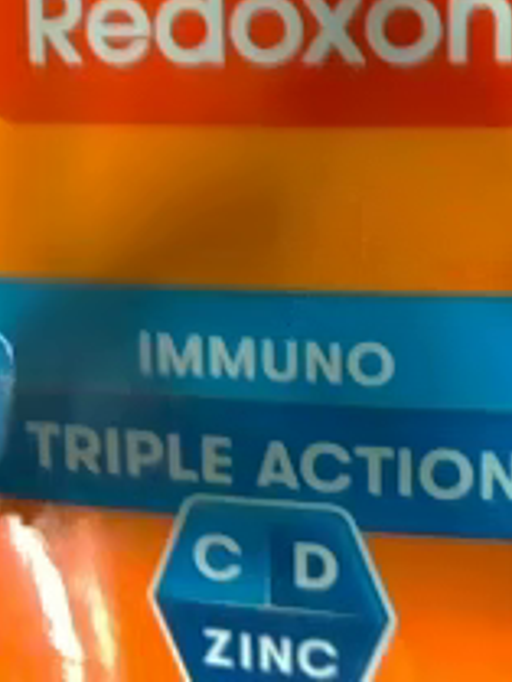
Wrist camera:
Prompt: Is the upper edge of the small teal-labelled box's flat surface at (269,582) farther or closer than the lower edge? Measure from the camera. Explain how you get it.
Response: Normal (right, down, forward): (-0.17, 0.31, -0.93)
Result: closer

